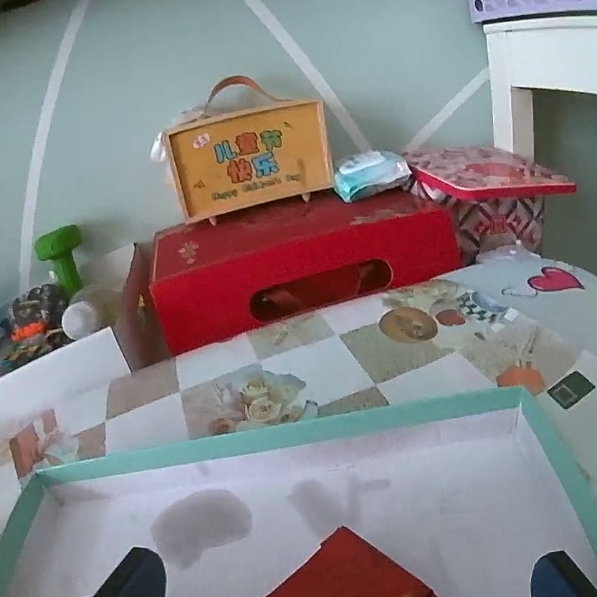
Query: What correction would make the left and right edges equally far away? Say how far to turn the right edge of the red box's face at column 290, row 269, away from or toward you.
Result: turn it 10° toward me
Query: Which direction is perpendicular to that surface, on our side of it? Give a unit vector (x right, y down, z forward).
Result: (0.20, 0.02, -0.98)
